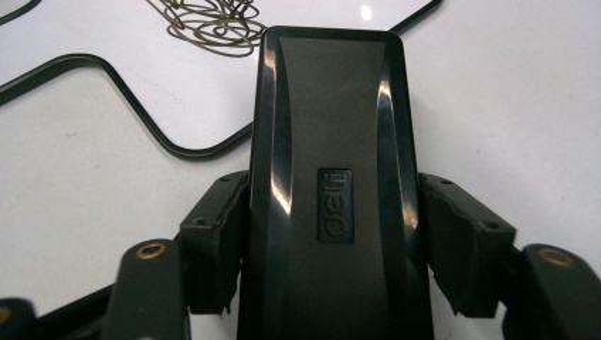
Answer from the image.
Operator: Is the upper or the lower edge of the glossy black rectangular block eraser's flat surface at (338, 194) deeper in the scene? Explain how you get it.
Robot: Normal (right, down, forward): (-0.01, -0.27, -0.96)
Result: upper
